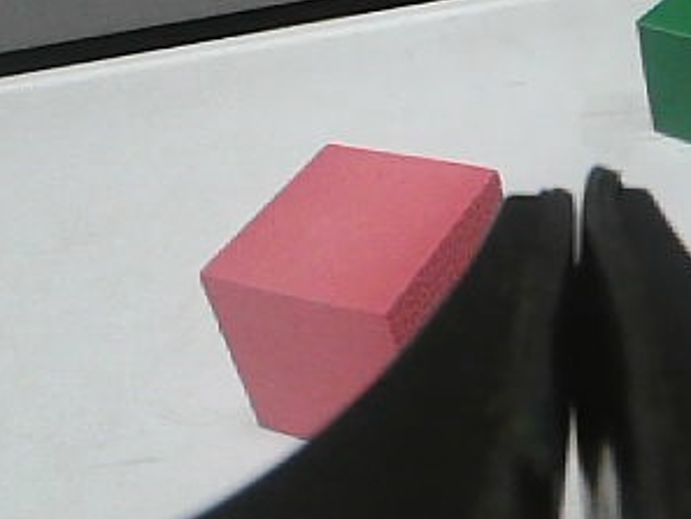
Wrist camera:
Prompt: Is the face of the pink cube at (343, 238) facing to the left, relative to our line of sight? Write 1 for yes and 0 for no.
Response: 1

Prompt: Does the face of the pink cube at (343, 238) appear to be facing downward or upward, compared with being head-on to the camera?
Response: Up

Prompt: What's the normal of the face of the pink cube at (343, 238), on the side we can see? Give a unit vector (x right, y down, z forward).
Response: (-0.27, -0.74, -0.62)

